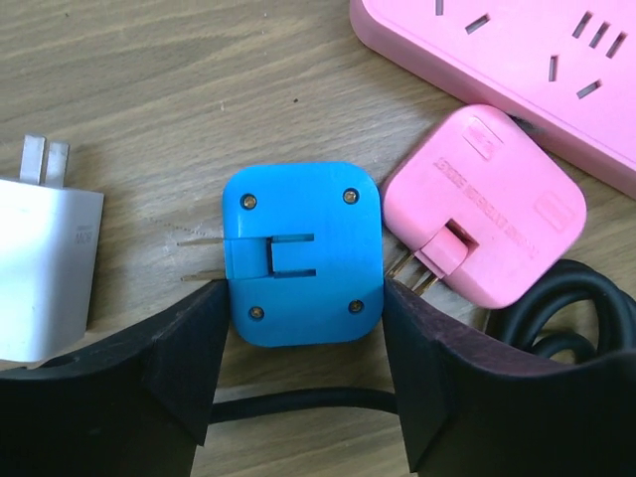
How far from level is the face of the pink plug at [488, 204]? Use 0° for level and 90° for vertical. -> 3 deg
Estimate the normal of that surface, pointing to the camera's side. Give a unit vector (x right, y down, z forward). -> [0.01, 0.09, -1.00]
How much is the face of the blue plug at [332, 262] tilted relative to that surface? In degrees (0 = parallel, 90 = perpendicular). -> 2 deg
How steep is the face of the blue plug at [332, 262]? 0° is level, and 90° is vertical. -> 2 deg
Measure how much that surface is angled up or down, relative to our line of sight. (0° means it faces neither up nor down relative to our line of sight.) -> Down by 7 deg
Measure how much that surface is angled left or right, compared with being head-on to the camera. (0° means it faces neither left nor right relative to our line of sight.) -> Right by 3 deg
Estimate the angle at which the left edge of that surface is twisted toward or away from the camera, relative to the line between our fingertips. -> Toward by 1 deg
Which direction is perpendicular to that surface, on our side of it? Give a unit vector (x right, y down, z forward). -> [0.01, 0.06, -1.00]
